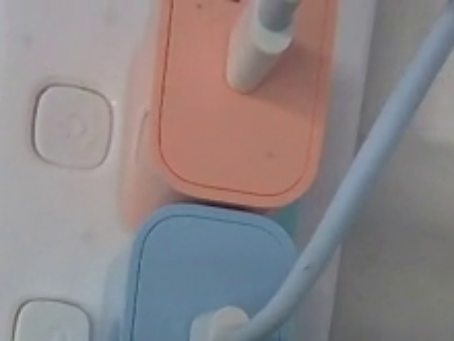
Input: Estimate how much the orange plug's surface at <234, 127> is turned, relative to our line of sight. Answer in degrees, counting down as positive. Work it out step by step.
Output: Normal (right, down, forward): [0.18, -0.29, -0.94]
Result: -20
